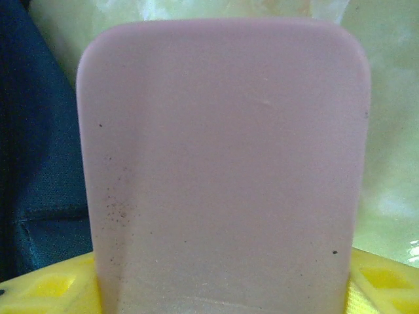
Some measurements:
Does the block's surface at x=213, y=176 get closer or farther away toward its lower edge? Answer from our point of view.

farther away

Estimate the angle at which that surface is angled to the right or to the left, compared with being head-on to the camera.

to the left by 4 degrees

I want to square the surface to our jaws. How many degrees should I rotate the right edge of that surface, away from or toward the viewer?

turn it away from the viewer by 4 degrees

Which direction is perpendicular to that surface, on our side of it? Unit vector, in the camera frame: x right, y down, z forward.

x=-0.09, y=0.18, z=-0.98

